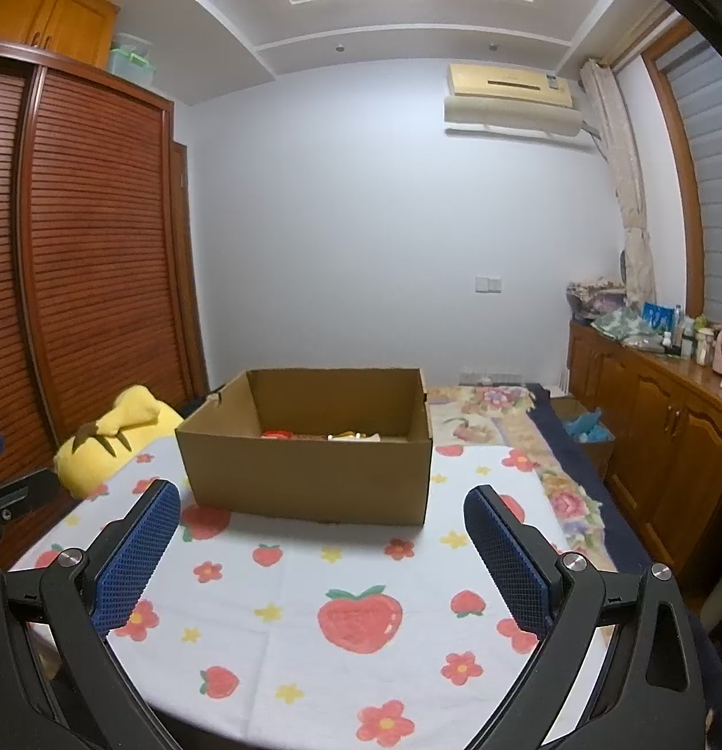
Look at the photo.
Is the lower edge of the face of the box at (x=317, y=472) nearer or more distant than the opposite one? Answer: More distant.
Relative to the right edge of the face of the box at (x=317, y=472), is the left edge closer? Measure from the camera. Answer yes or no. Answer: No.
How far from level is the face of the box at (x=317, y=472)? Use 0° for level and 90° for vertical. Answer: 87°.
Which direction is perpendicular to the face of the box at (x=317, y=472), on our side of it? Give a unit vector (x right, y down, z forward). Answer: (-0.09, 0.38, -0.92)
